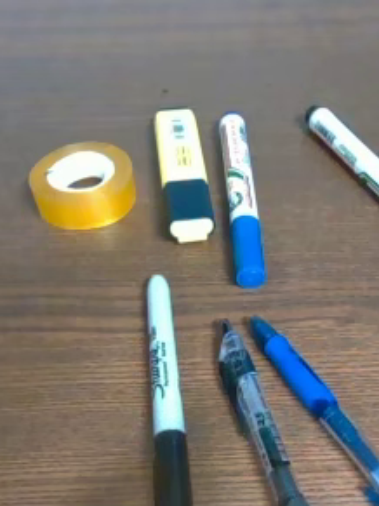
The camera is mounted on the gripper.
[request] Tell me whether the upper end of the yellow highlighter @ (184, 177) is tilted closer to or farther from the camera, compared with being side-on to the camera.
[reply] farther from the camera
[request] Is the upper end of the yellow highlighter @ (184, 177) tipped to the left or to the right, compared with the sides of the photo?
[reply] to the left
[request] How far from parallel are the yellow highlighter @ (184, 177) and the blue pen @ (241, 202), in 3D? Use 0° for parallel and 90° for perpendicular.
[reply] 5 deg
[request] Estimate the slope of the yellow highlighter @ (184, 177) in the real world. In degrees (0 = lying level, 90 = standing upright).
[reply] 1 deg
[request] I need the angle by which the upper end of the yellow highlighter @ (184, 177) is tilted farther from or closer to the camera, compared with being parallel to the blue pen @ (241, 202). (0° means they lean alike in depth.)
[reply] 2 deg farther from the camera
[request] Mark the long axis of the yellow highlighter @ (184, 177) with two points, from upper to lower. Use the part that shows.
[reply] (173, 108) and (195, 241)
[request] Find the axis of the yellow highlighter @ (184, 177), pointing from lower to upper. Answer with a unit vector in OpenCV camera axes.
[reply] [-0.10, -0.69, 0.72]
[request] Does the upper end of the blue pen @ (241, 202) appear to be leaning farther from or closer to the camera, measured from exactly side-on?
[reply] farther from the camera
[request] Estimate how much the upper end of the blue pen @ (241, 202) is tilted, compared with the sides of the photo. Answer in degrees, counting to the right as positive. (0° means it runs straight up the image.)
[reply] -7
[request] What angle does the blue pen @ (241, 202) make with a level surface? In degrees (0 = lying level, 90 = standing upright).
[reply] 2 deg
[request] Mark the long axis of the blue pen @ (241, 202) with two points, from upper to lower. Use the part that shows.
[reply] (230, 113) and (252, 288)
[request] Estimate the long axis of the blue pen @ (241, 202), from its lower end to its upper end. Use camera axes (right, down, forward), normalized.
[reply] [-0.02, -0.72, 0.69]
